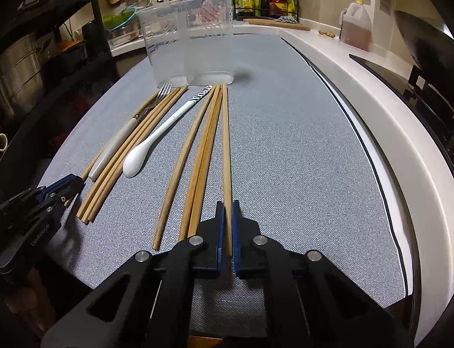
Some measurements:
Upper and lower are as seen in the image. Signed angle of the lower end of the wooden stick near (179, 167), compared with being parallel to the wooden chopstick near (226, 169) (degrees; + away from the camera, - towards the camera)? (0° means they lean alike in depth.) 5
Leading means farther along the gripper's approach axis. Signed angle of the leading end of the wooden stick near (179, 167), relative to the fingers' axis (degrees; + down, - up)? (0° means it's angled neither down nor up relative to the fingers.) -38
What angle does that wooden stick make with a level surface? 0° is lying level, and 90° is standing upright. 0 degrees
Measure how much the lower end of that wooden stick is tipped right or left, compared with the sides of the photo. Left by 20 degrees
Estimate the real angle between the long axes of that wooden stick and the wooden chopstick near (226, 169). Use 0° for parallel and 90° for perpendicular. 9 degrees
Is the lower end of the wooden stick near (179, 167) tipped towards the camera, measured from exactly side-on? Yes
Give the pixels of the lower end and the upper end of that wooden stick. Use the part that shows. (153, 249) and (213, 86)
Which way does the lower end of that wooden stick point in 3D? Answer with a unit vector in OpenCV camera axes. x=-0.14, y=0.82, z=-0.56
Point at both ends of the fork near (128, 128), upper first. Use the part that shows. (174, 84) and (89, 178)
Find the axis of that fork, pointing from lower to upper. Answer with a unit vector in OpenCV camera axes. x=0.24, y=-0.77, z=0.60
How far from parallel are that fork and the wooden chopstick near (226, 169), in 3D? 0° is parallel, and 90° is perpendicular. 15 degrees
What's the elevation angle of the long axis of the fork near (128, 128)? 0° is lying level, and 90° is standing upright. 3 degrees
